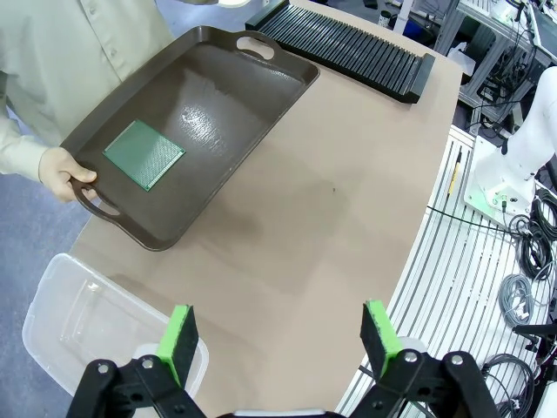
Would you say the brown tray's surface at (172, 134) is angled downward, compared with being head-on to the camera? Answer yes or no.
No

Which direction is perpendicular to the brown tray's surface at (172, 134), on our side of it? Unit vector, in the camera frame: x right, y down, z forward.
[-0.03, -0.40, -0.92]

